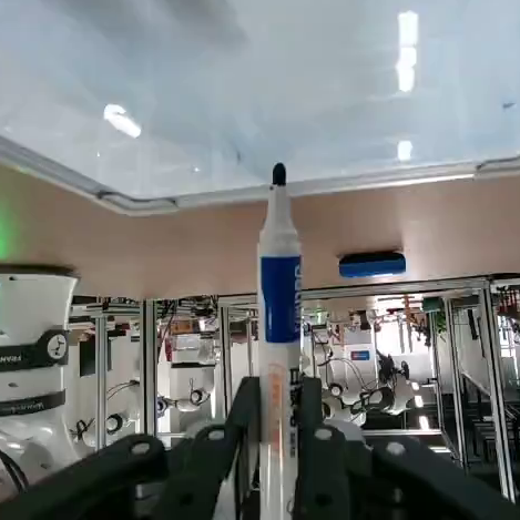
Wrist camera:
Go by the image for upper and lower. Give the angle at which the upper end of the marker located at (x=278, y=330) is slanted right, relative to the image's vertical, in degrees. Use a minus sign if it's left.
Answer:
0
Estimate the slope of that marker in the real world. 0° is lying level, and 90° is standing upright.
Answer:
81°
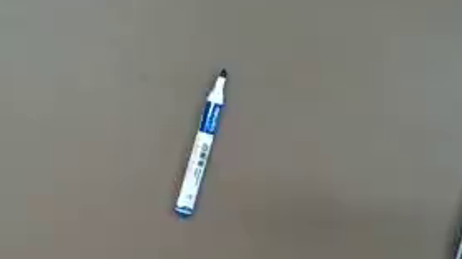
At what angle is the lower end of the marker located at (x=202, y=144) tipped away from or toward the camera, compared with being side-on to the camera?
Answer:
Toward by 1°
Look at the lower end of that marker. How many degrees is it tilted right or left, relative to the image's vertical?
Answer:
Left by 16°
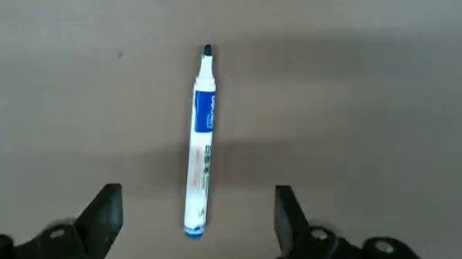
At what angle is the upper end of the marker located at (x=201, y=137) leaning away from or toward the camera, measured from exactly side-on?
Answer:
Toward by 17°
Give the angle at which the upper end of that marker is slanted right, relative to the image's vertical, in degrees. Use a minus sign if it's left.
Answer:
4
